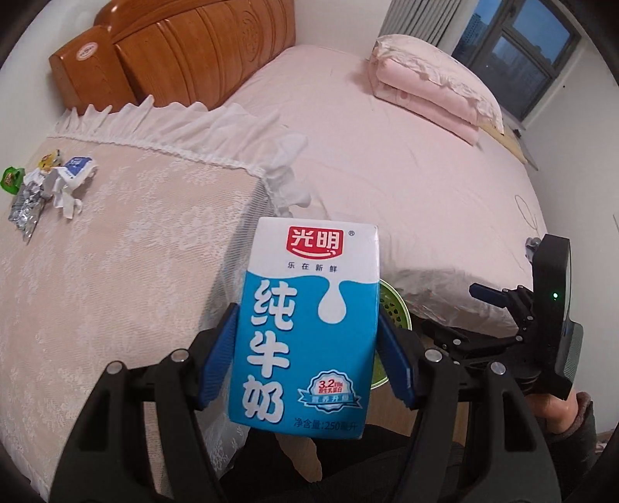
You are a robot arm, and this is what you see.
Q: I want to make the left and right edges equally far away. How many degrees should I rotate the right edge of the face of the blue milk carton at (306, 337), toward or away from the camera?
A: turn it away from the camera by 3°
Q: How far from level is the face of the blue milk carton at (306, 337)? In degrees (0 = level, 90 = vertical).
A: 13°
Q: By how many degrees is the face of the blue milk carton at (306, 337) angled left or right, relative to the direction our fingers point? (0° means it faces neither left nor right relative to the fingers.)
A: left by 5°
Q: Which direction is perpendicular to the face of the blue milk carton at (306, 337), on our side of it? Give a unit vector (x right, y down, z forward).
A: (-0.04, -0.43, -0.90)
